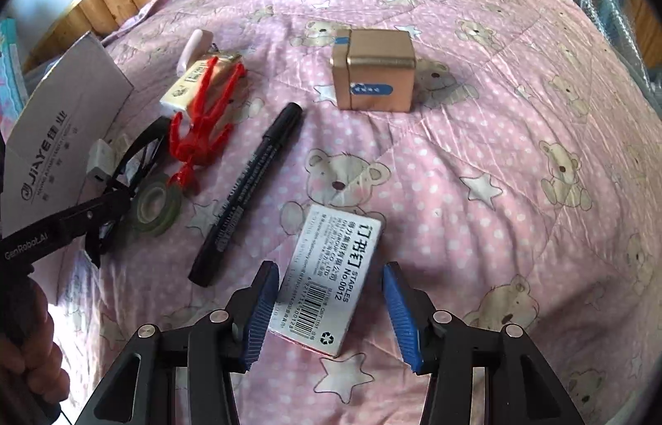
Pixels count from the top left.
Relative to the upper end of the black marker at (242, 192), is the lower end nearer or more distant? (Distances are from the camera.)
nearer
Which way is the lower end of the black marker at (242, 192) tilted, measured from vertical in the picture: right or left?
left
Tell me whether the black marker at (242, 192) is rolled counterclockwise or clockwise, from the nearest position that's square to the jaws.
clockwise
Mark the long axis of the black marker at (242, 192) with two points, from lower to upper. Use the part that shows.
(196, 284) and (296, 104)
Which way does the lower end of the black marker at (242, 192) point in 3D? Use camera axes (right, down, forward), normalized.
[-0.39, 0.87, -0.29]
